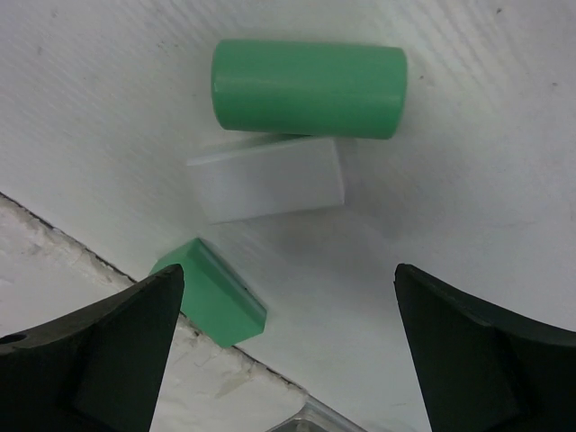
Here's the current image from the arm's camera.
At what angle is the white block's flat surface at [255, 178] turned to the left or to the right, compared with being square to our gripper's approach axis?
Left by 11 deg.
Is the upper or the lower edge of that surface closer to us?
Upper.
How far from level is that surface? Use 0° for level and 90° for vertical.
4 deg.
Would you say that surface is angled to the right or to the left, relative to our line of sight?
Left.
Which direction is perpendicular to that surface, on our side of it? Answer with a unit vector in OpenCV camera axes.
[-0.20, 0.50, -0.84]
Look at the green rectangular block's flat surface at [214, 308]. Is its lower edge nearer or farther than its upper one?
Farther.
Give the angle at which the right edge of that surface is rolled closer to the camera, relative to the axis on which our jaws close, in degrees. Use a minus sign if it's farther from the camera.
1
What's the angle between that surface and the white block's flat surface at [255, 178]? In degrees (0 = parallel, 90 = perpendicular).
9 deg.
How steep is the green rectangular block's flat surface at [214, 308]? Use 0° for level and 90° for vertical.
5 deg.
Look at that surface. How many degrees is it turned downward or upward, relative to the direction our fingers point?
Up by 20 deg.
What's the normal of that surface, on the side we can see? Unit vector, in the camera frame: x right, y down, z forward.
[-0.04, 0.50, -0.87]
